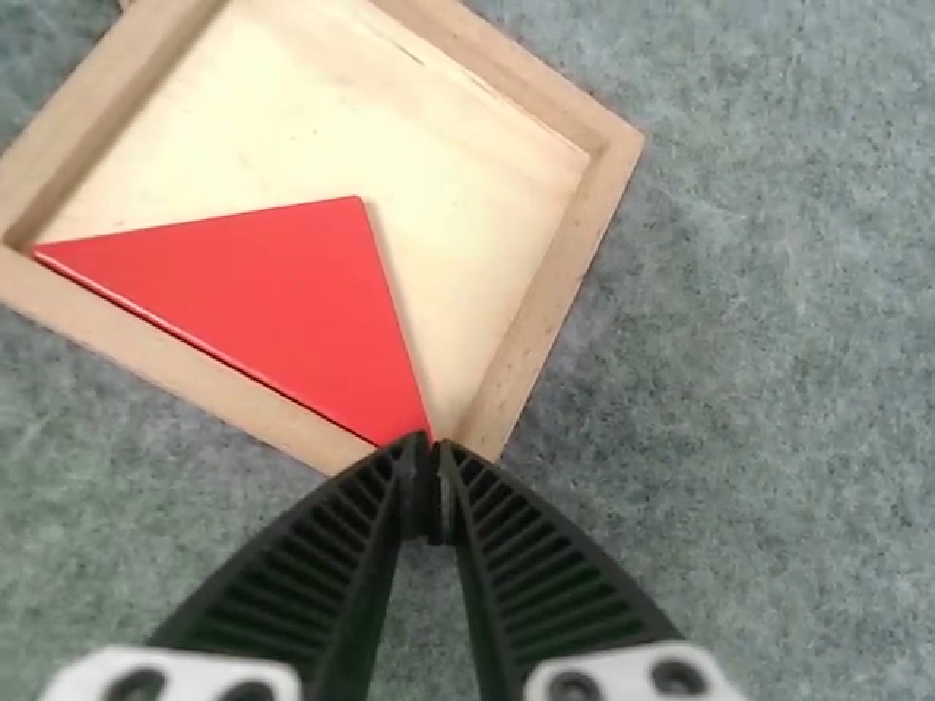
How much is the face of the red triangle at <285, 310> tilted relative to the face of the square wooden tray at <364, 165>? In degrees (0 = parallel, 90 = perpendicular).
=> 2 degrees
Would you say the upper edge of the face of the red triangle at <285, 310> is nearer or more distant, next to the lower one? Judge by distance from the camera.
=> more distant
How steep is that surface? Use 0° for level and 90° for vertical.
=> 2 degrees
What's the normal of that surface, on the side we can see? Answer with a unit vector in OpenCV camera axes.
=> [0.33, -0.17, -0.93]
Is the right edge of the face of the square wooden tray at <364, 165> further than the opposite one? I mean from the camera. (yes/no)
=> yes
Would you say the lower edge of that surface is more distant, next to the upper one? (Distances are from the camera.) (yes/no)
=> no
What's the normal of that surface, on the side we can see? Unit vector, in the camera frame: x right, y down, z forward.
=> [0.30, -0.18, -0.94]
